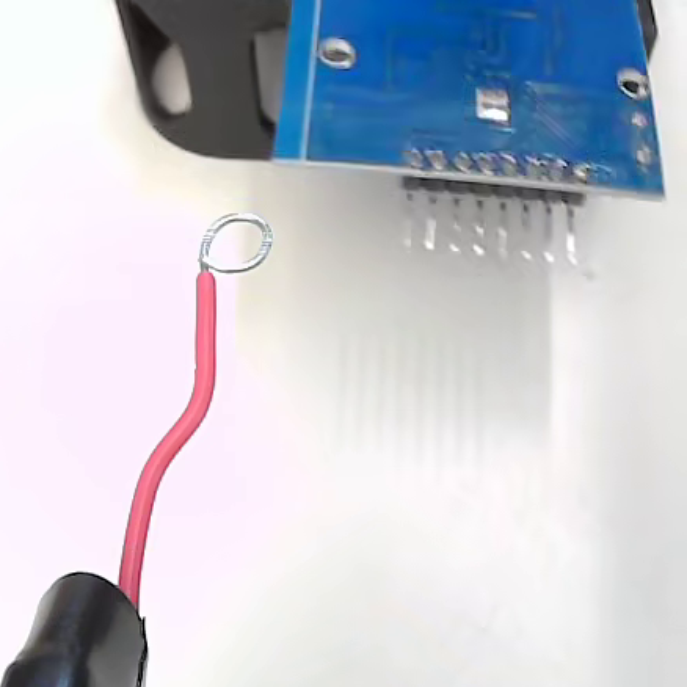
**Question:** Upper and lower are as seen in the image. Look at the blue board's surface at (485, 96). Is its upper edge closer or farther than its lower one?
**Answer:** farther

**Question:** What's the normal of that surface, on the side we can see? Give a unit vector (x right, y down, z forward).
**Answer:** (0.01, -0.44, -0.90)

